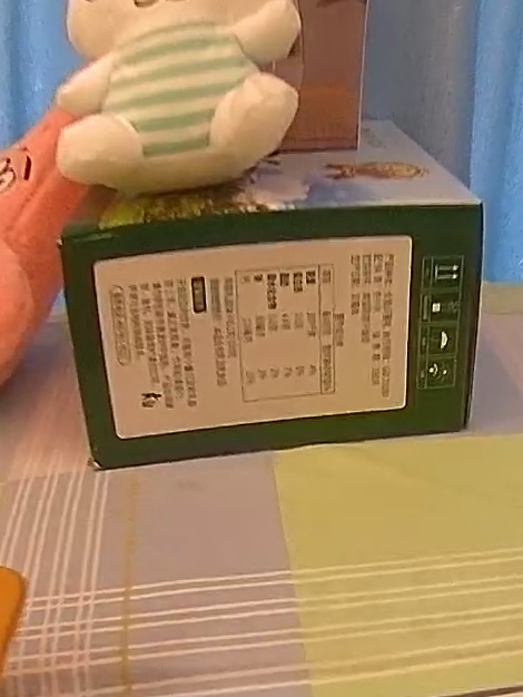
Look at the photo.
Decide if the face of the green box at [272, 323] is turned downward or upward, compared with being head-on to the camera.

downward

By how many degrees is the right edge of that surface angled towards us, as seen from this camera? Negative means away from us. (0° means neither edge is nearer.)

-3

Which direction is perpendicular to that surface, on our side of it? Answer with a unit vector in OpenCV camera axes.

(0.04, 0.36, -0.93)

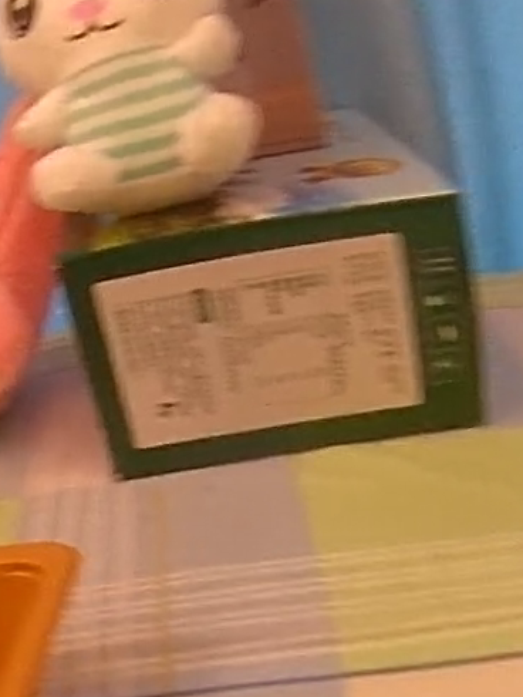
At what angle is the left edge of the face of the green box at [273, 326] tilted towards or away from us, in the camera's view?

towards us by 5°

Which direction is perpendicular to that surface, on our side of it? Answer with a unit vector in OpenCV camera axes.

(0.07, 0.33, -0.94)

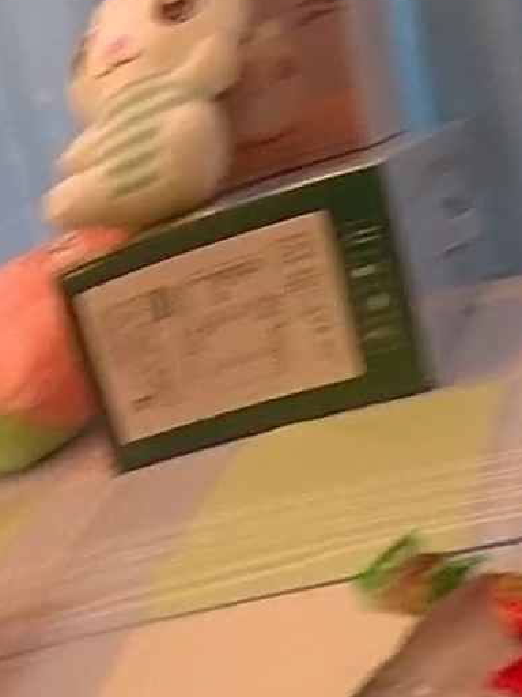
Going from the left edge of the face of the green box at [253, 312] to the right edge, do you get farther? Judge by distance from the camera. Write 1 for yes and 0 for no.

0

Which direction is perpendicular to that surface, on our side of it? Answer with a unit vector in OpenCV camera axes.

(-0.32, 0.27, -0.91)

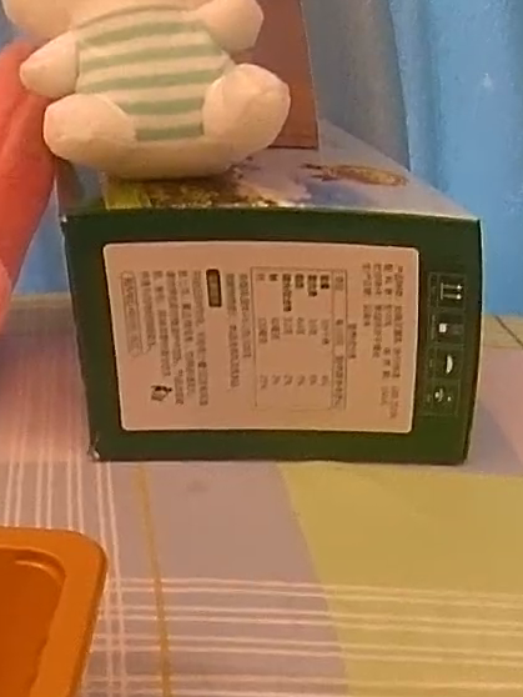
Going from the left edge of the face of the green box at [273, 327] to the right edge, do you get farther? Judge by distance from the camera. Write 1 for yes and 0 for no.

1

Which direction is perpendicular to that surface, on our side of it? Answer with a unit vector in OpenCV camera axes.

(0.17, 0.34, -0.92)

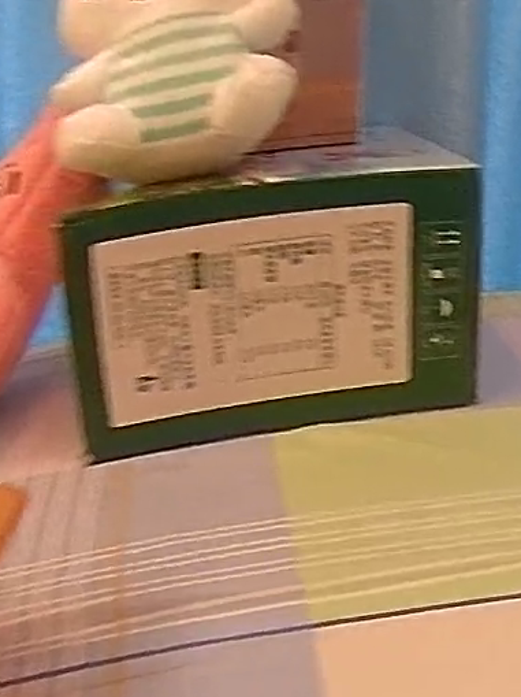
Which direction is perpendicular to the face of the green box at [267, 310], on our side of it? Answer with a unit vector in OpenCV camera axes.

(0.04, 0.25, -0.97)

